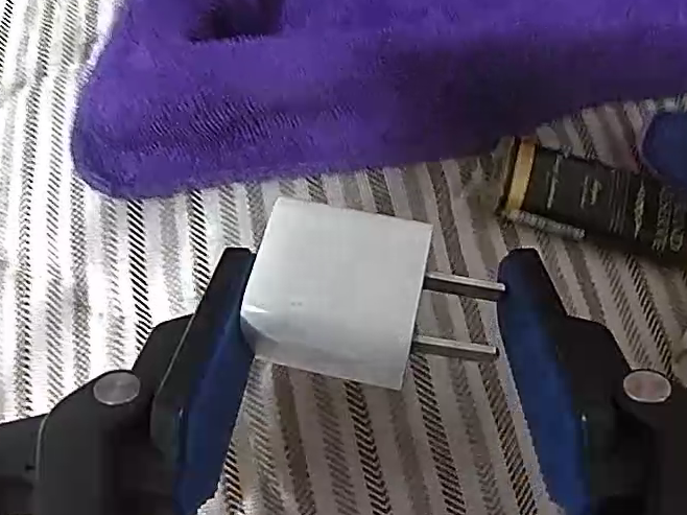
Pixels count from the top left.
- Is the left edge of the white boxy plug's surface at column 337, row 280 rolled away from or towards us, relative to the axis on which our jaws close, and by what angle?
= Towards by 1 deg
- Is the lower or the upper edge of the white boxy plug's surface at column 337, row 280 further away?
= Upper
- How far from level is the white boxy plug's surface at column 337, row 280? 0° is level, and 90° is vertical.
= 3 deg
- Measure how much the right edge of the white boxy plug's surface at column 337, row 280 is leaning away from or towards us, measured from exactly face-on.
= Towards by 1 deg
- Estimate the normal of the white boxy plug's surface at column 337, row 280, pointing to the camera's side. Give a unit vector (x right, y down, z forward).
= x=-0.01, y=-0.34, z=-0.94
